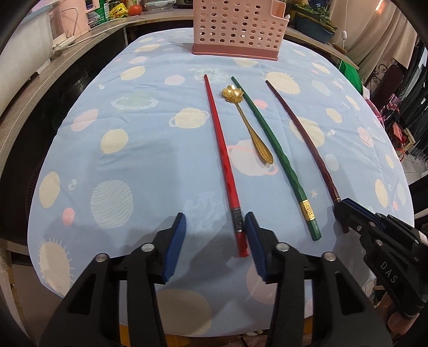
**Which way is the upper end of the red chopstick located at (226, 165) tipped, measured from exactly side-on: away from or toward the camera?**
away from the camera

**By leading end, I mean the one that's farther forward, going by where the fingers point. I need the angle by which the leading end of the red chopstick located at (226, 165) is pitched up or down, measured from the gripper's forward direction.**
up by 48°

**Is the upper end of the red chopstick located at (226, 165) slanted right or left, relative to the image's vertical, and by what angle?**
left by 12°

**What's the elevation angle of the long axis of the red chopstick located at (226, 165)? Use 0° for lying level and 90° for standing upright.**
0°

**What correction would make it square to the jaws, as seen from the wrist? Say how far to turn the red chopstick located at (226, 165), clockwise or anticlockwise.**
turn it clockwise by 12°

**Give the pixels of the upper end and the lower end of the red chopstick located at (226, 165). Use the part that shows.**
(205, 74) and (244, 257)

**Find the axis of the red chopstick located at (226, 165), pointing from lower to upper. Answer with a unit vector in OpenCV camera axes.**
x=-0.15, y=-0.89, z=0.43

